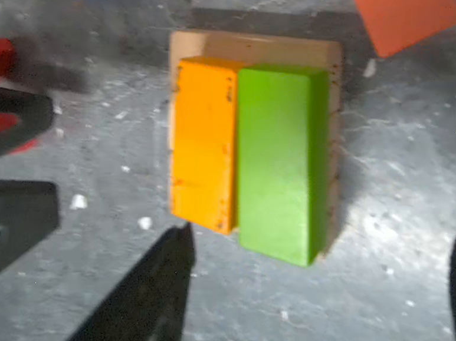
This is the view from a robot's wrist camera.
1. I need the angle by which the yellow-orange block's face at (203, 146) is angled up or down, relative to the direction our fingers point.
up by 24 degrees
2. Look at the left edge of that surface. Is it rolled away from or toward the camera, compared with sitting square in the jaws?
away from the camera
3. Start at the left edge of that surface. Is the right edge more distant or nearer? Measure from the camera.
nearer
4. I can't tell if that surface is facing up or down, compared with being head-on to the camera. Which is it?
down
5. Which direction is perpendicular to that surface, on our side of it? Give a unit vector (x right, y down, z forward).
(-0.61, 0.31, -0.73)
